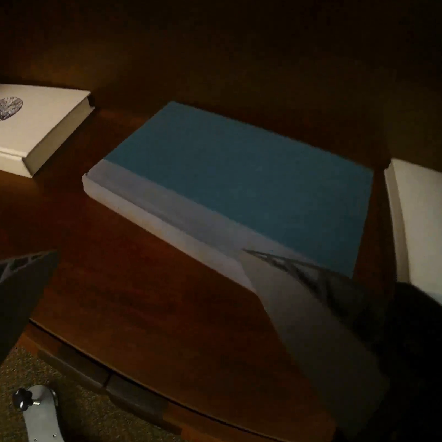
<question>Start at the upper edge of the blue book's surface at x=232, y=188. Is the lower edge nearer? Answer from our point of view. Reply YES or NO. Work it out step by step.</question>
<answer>Normal (right, down, forward): x=0.10, y=-0.57, z=-0.82
Result: YES</answer>
